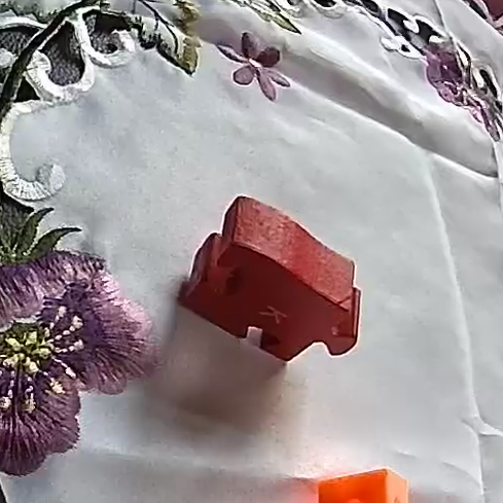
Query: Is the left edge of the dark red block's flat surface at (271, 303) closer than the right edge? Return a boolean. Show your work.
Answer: Normal (right, down, forward): (-0.14, 0.73, -0.67)
Result: false
